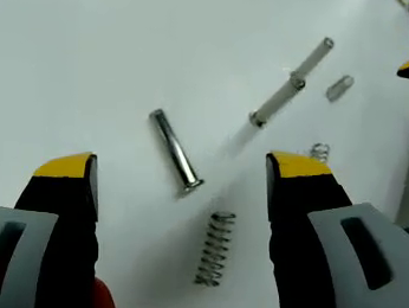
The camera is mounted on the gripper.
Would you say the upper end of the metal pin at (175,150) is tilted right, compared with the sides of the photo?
No.
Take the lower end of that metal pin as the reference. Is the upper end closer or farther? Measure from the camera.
Farther.
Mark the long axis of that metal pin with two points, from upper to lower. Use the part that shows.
(156,109) and (194,189)
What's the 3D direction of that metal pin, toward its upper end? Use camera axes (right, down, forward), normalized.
x=-0.45, y=-0.89, z=0.09
